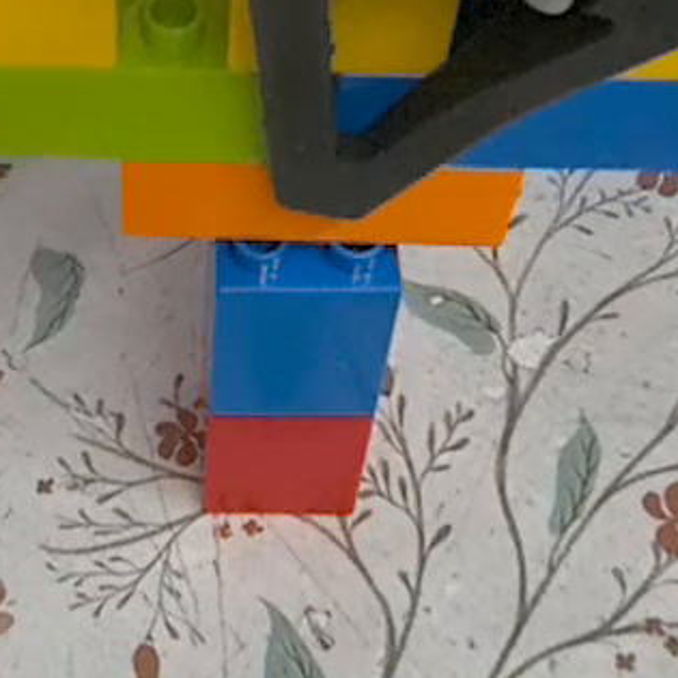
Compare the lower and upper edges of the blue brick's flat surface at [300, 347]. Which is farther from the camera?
Lower

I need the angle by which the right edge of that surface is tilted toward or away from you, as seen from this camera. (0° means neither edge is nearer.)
5° away

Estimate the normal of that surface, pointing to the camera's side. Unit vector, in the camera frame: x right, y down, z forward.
x=0.06, y=0.82, z=-0.56

